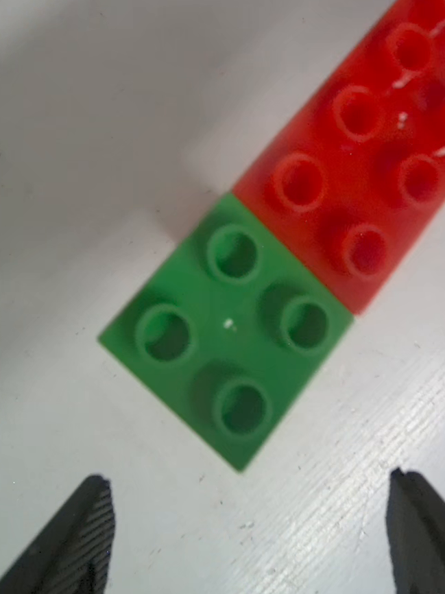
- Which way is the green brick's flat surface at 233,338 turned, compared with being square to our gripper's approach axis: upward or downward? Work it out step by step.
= Normal (right, down, forward): x=0.10, y=0.00, z=-1.00
Fingers: x=0.06, y=-0.56, z=0.83
Result: upward
